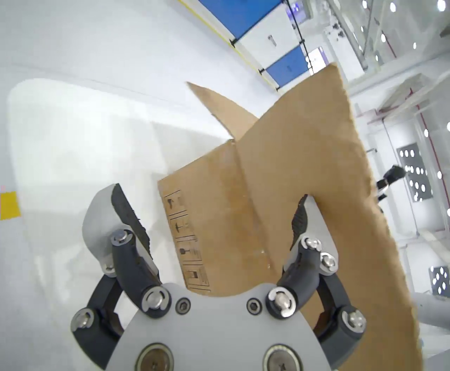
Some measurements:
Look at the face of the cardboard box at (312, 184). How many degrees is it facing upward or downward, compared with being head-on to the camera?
Down by 7°
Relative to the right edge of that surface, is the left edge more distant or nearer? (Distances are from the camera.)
More distant
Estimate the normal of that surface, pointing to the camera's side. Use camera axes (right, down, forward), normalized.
(-0.72, 0.11, -0.68)
